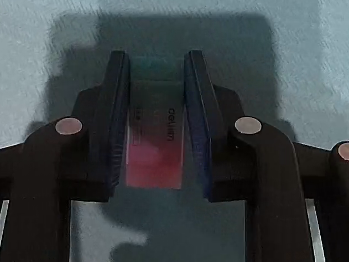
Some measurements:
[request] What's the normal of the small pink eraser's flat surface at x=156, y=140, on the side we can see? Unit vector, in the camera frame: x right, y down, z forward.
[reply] x=0.11, y=0.15, z=-0.98
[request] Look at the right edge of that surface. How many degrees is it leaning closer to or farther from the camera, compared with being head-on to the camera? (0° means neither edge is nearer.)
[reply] farther by 3 deg
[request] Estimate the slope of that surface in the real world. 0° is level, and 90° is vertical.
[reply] 4 deg
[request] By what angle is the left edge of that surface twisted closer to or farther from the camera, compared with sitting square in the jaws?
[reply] closer by 3 deg
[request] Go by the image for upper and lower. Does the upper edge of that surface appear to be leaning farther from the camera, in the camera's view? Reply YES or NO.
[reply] NO
